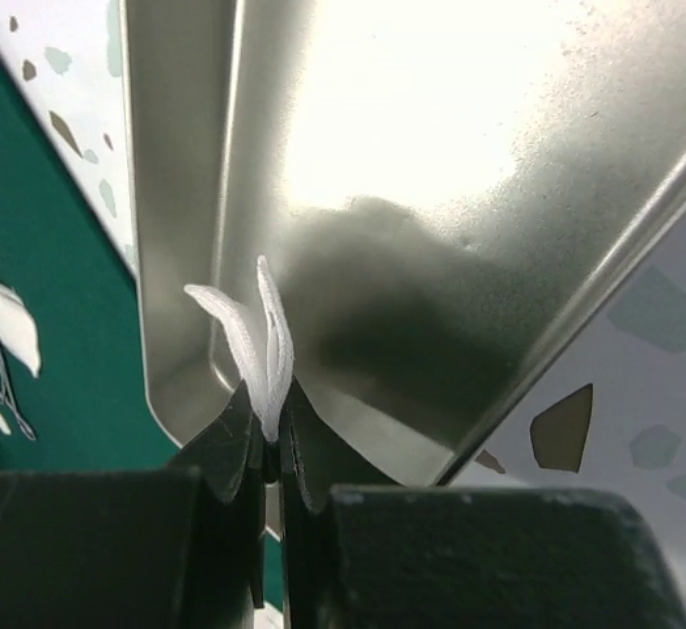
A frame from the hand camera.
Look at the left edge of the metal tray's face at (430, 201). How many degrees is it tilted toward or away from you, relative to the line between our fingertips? 39 degrees away
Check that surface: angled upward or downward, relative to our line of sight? down
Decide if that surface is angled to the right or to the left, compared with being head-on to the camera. left
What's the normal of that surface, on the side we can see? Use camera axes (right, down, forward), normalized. (-0.55, 0.48, -0.68)
